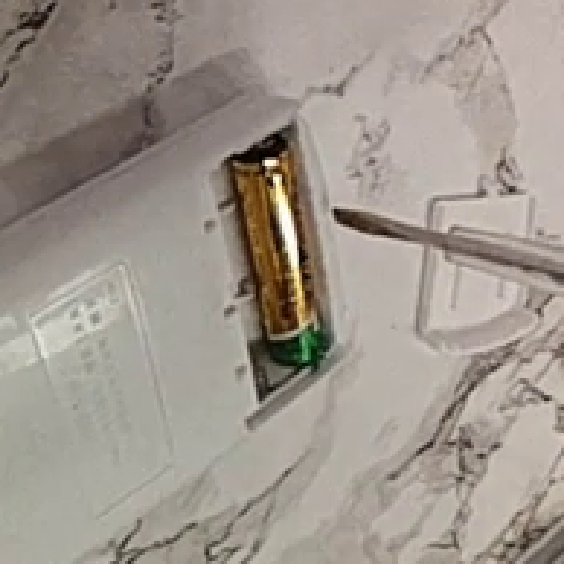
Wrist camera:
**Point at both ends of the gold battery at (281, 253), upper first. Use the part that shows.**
(258, 139) and (300, 368)

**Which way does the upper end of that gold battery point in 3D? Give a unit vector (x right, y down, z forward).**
[-0.16, -0.87, -0.46]

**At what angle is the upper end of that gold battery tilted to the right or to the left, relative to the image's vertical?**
11° to the left

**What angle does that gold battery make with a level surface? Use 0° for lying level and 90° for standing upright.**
0°

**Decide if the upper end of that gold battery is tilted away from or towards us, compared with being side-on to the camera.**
Towards us

